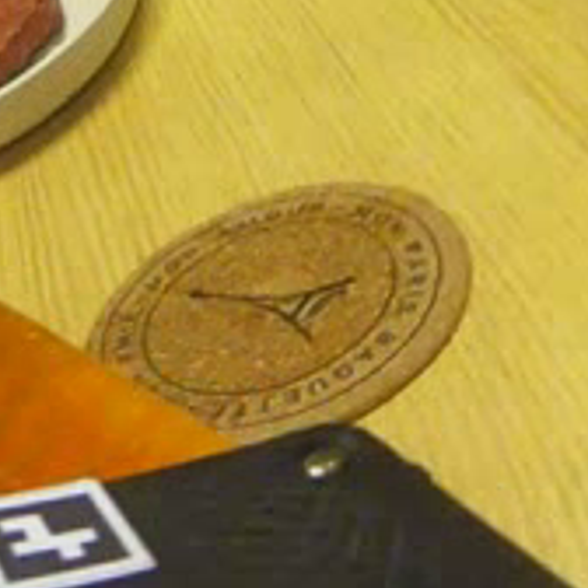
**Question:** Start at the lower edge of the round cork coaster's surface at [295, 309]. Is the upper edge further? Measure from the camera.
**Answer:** yes

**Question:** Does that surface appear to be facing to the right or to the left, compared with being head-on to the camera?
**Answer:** left

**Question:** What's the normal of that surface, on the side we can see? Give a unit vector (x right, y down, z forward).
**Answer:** x=-0.22, y=-0.69, z=-0.69

